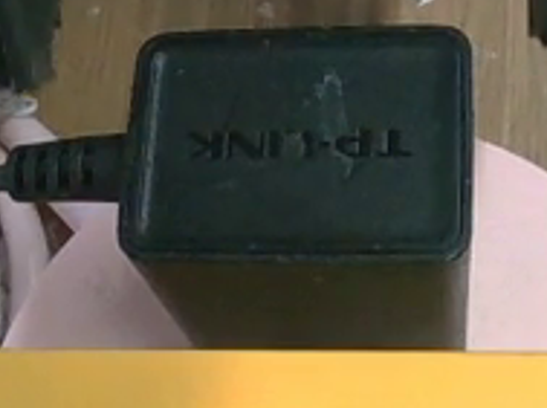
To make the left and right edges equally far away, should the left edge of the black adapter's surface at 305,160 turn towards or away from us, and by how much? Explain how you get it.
Normal (right, down, forward): [-0.12, -0.36, -0.92]
Result: turn it towards us by 6°
